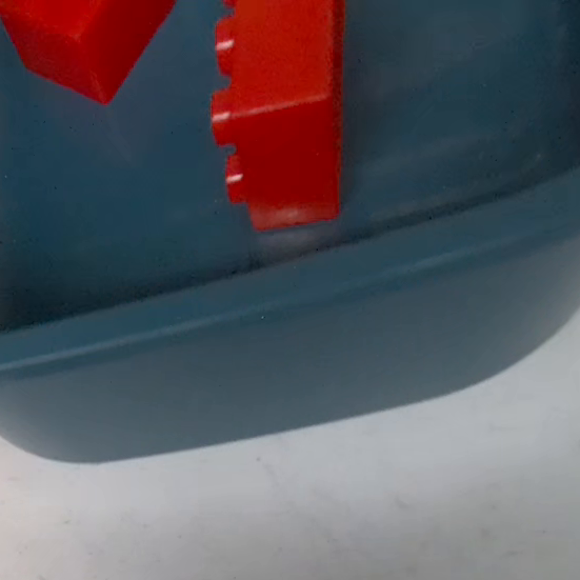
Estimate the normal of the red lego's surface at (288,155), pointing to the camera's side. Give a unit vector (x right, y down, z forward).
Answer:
x=-0.05, y=0.82, z=-0.57
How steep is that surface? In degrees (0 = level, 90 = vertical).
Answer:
88 deg.
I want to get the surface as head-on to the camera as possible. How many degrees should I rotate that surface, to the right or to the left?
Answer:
Turn it right by 4 deg.
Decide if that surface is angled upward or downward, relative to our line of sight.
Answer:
Down.
